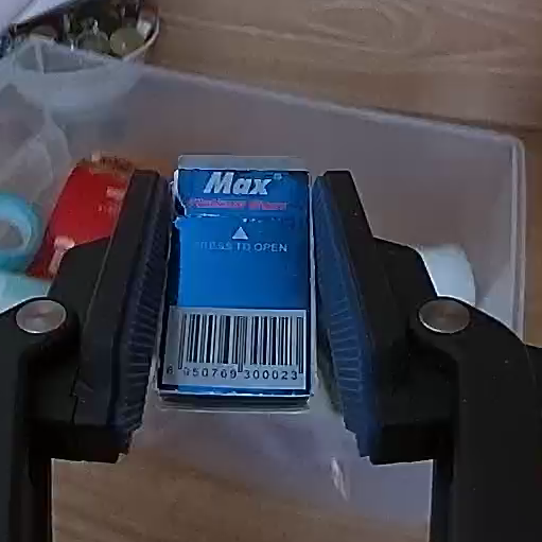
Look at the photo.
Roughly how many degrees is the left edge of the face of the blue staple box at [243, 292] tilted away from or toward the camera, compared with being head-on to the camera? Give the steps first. Normal (right, down, forward): x=0.08, y=-0.36, z=-0.93
Result: Toward by 3 deg.
